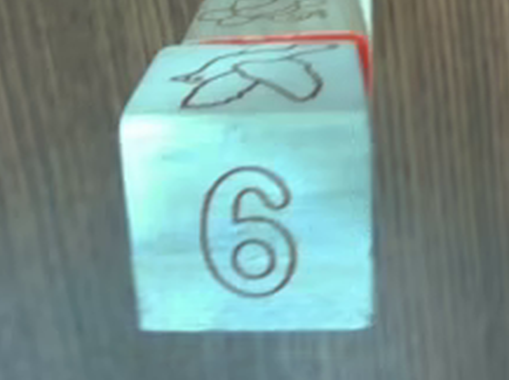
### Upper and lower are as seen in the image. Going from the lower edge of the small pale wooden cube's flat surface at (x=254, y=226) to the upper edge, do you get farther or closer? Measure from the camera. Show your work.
Normal (right, down, forward): (-0.07, 0.47, -0.88)
Result: Closer

